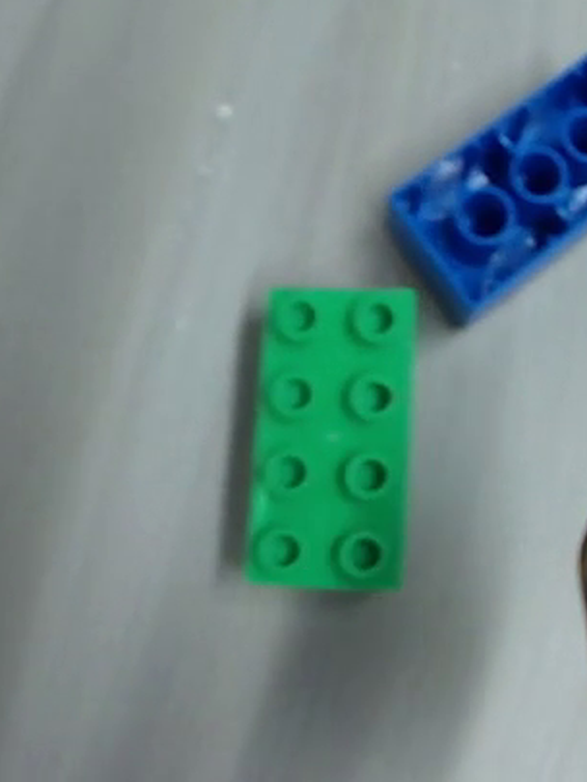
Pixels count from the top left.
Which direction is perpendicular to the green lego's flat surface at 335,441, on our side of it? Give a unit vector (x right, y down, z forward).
(-0.12, -0.14, -0.98)
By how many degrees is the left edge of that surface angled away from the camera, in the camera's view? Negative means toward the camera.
4
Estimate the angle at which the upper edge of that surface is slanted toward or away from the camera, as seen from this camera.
Away from the camera by 4 degrees
